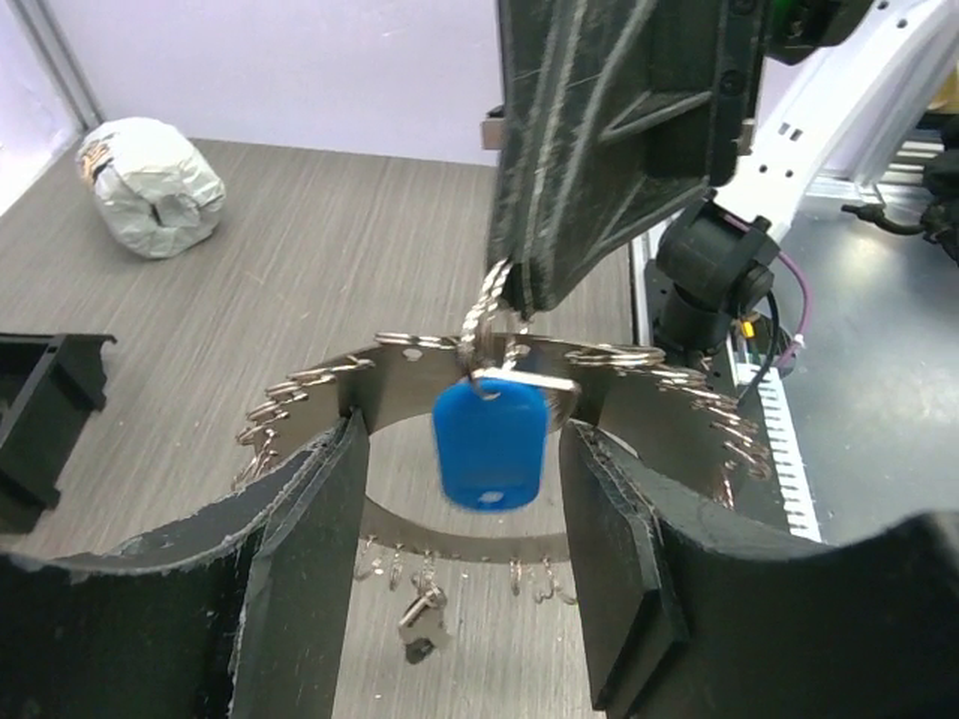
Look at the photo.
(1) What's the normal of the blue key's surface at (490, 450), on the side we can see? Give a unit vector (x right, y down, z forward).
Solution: x=0.02, y=0.56, z=-0.83
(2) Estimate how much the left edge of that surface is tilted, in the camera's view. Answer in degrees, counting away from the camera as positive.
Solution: -3
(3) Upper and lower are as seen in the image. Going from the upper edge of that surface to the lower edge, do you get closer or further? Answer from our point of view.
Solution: Further.
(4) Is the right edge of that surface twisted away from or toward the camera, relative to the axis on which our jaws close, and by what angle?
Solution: Away by 1 degree.
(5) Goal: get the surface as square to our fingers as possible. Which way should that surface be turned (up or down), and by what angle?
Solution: Turn it down by 16 degrees.
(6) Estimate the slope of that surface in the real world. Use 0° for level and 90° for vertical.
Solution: 72 degrees.
